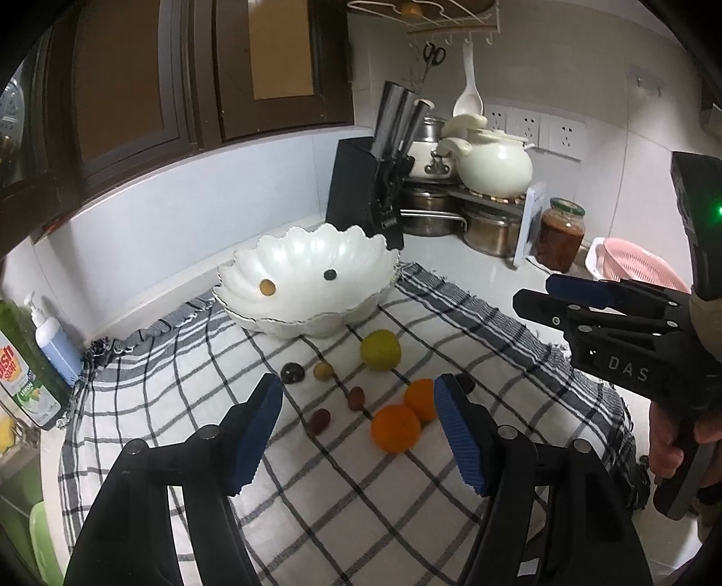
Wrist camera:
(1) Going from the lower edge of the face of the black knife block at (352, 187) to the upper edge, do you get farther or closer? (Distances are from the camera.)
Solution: closer
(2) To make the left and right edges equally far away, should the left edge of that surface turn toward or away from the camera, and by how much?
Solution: turn it toward the camera by 49°
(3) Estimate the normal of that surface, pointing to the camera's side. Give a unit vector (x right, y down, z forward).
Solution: [-0.72, 0.41, -0.56]
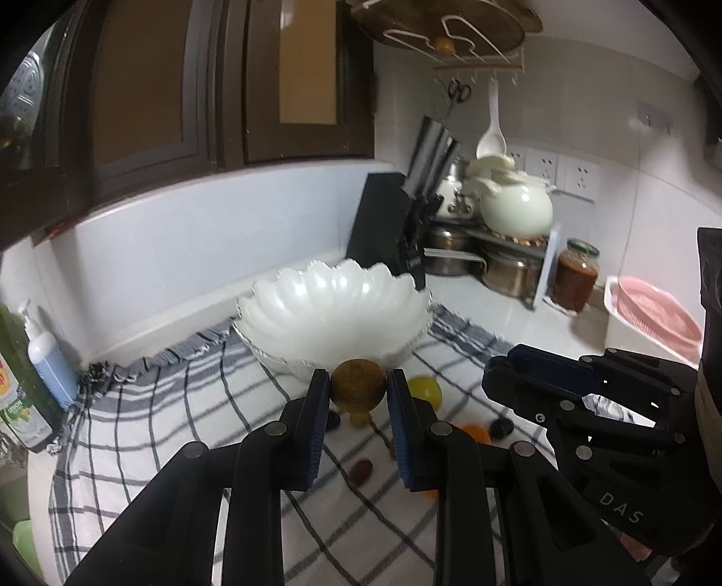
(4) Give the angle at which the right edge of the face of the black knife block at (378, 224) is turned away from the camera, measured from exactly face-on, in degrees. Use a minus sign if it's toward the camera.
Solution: -43
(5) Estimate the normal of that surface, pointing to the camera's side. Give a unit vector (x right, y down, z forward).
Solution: [-0.72, 0.30, -0.62]
